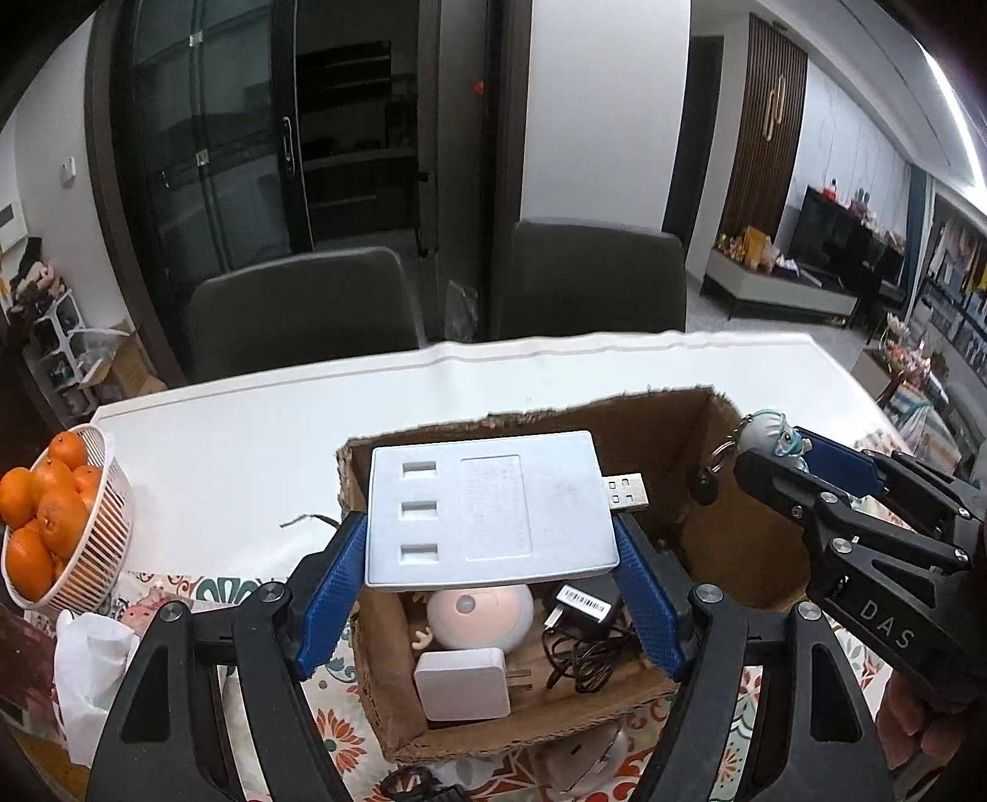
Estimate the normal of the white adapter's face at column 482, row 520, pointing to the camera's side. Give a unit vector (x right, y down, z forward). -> (-0.03, -0.58, -0.81)
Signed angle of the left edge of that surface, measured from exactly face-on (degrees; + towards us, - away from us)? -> -3
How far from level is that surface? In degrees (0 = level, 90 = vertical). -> 13°.
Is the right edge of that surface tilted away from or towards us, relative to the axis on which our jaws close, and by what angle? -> 3° towards us.
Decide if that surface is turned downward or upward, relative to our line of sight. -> Upward.
